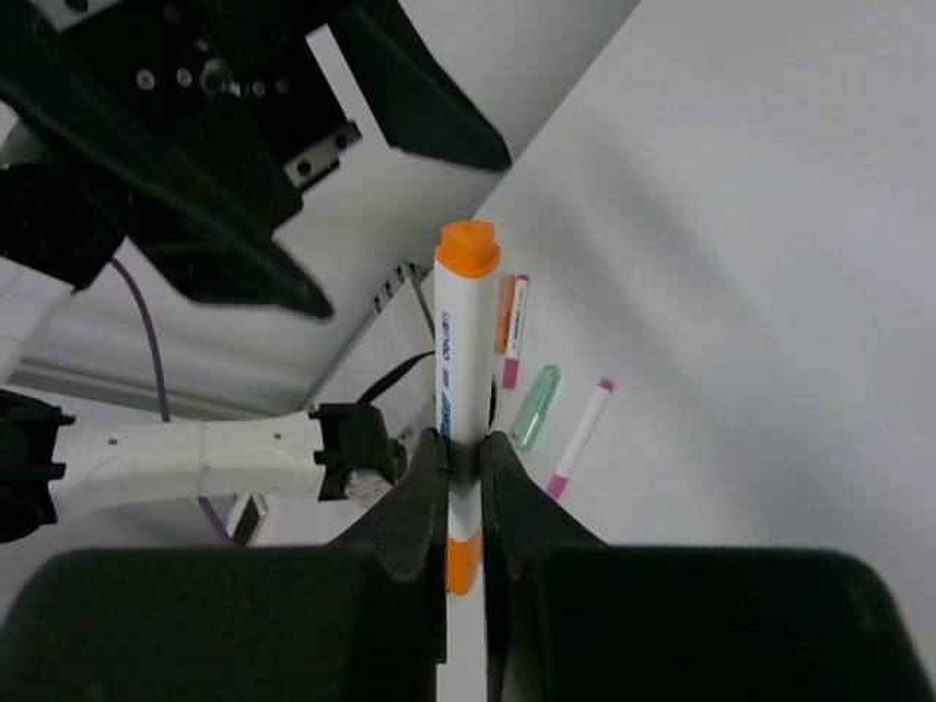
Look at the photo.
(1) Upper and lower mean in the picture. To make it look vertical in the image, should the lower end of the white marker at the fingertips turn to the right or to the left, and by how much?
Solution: turn it 1 deg to the right
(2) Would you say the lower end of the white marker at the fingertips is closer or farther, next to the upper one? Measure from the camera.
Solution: farther
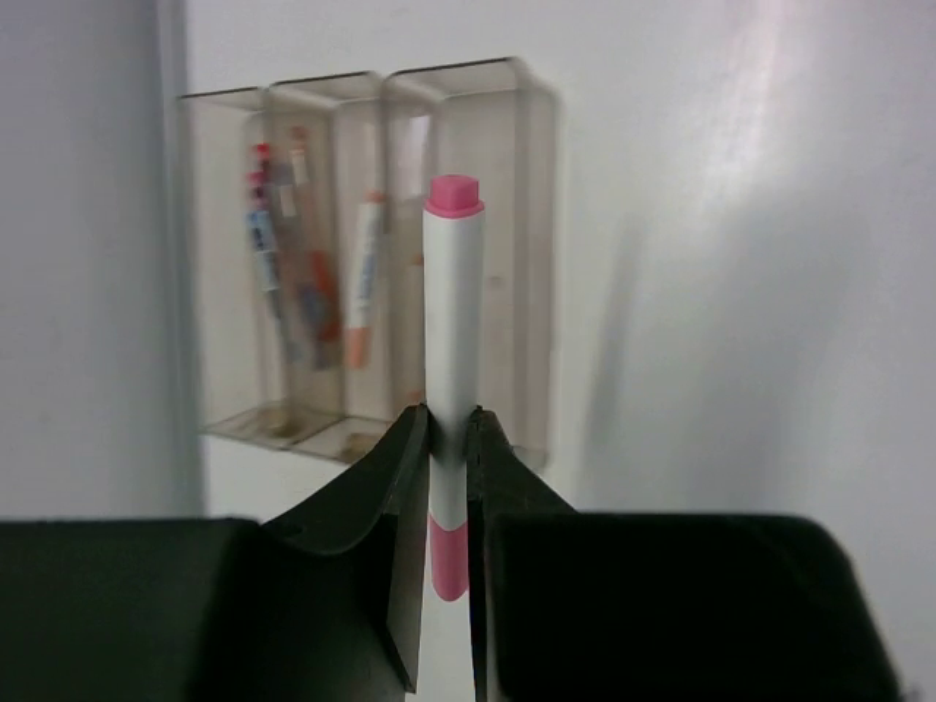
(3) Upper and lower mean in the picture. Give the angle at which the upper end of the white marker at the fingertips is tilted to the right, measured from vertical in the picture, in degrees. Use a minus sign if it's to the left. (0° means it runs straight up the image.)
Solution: 1
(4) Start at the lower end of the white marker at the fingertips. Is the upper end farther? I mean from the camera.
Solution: no
